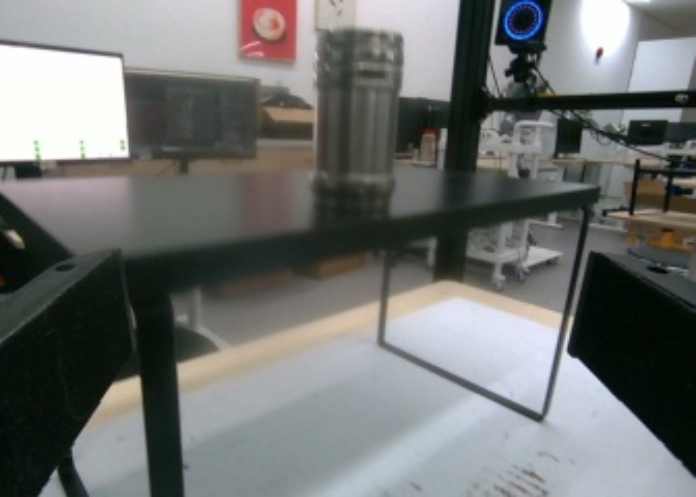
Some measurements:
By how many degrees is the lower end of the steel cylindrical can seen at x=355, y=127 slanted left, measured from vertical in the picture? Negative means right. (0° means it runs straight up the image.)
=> 2
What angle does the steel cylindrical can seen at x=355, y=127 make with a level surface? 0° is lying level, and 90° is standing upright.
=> 88 degrees.
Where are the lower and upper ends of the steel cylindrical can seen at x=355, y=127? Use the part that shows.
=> x=352, y=217 and x=358, y=27
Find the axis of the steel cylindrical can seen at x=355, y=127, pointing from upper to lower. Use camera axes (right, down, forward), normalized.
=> [-0.03, 0.97, 0.24]
